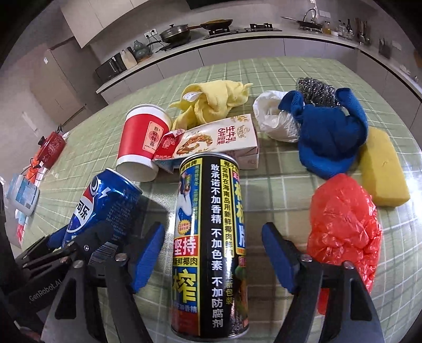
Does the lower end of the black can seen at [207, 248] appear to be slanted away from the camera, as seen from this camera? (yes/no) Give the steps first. Ends: lower [210, 341]; upper [206, 152]
Axis, upper to lower (right, down, forward): [0.02, 0.82, -0.57]
Result: No
